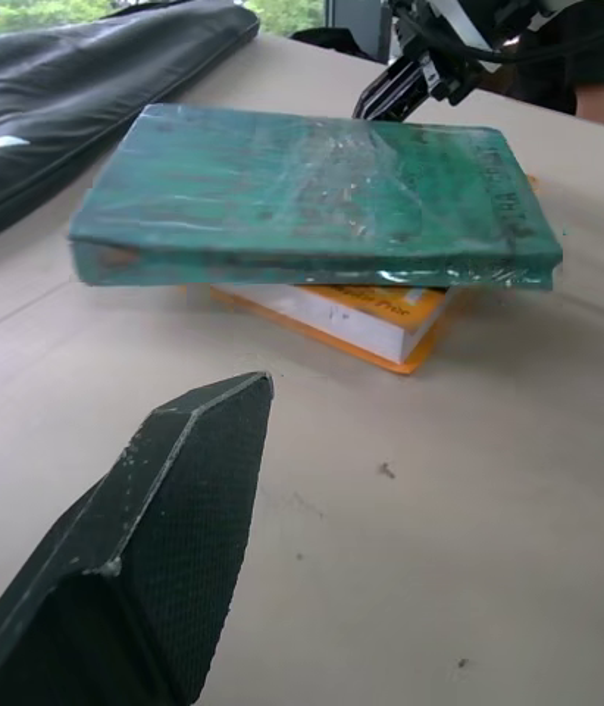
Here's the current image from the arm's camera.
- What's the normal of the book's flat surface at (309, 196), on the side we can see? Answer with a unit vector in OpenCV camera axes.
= [-0.02, -0.73, -0.69]
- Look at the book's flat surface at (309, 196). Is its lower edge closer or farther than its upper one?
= closer
